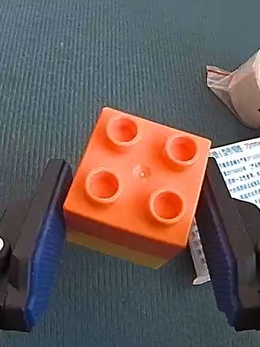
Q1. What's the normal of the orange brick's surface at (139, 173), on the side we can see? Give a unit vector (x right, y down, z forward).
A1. [0.08, -0.34, -0.94]

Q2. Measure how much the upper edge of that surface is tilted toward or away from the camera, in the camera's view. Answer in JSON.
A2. {"direction": "away", "degrees": 20}

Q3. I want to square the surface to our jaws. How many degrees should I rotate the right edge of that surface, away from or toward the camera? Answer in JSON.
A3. {"turn": "toward", "degrees": 3}

